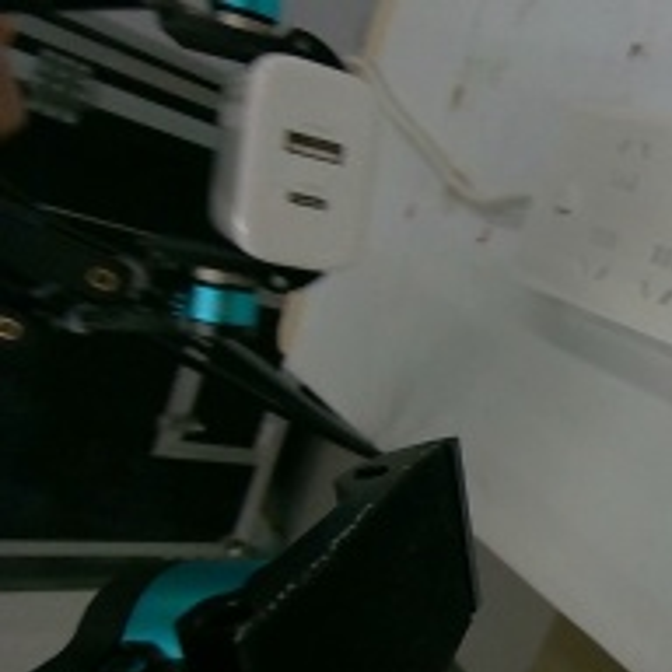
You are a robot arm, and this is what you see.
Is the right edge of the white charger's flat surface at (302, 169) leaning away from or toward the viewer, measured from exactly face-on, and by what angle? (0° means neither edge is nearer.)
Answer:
8° away
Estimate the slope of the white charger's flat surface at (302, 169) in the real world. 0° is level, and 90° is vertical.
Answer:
80°
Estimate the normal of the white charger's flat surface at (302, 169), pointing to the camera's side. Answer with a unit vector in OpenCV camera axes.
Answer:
[0.17, 0.20, -0.97]
